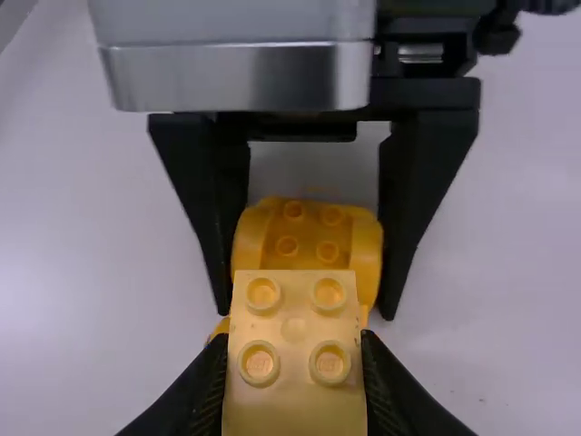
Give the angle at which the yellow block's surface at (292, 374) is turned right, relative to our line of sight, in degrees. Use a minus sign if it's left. -1
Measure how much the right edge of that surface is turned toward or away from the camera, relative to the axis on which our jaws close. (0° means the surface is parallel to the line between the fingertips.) Toward by 1°.
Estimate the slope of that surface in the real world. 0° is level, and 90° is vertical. 2°.
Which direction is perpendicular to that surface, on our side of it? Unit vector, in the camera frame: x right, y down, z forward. (-0.03, -0.46, -0.89)
